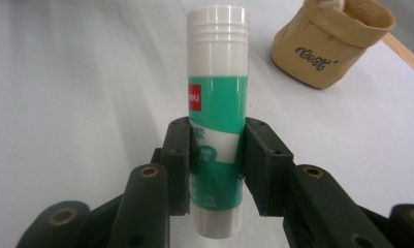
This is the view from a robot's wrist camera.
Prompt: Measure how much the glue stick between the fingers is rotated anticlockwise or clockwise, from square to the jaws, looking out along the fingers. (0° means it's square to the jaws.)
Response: 0 degrees

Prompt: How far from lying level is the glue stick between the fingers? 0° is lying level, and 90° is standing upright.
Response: 42 degrees

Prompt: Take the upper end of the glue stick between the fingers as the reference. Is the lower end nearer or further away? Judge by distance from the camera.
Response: further away

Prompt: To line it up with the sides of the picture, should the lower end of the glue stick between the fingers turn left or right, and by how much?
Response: turn it 1 degree right

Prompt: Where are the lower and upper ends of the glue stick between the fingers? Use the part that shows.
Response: [213, 238] and [219, 5]

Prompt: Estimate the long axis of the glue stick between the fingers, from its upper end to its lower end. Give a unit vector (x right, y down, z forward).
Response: x=-0.02, y=0.98, z=0.17

